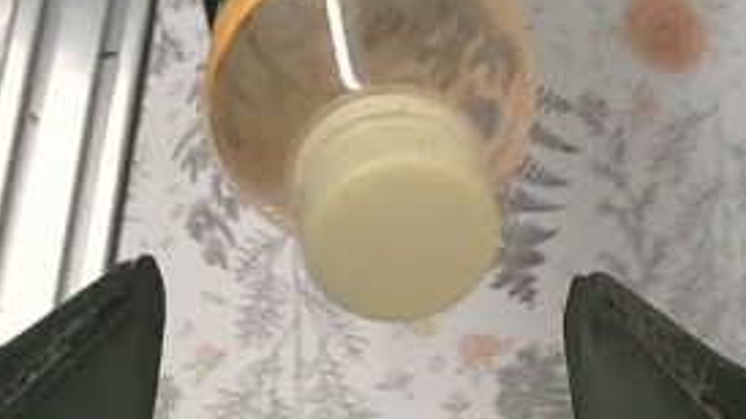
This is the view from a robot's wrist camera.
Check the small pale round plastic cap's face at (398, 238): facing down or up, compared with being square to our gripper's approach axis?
up
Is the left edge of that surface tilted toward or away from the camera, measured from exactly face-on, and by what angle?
6 deg toward
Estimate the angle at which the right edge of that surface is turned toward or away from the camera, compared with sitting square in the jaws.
4 deg away
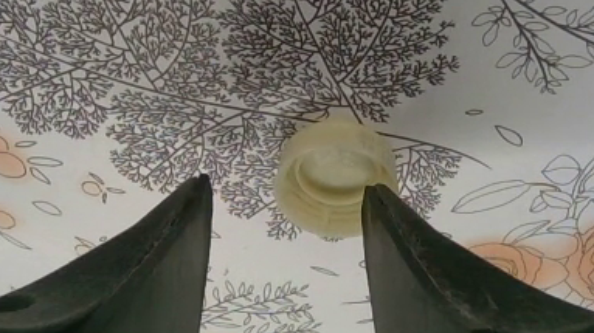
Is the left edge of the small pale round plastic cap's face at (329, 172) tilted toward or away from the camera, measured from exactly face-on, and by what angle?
6 deg away
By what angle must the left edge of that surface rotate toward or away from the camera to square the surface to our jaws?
turn it 7 deg toward the camera
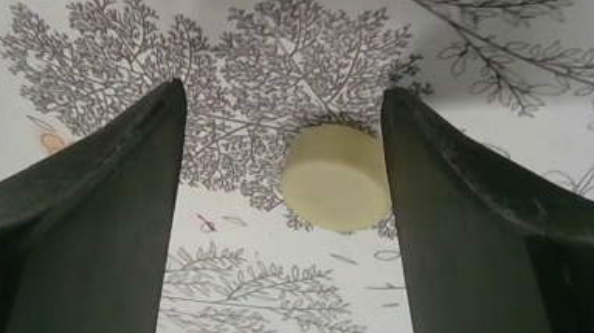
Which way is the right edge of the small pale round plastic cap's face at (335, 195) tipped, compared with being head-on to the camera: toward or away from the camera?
toward
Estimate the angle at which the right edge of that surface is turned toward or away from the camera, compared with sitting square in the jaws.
18 deg toward
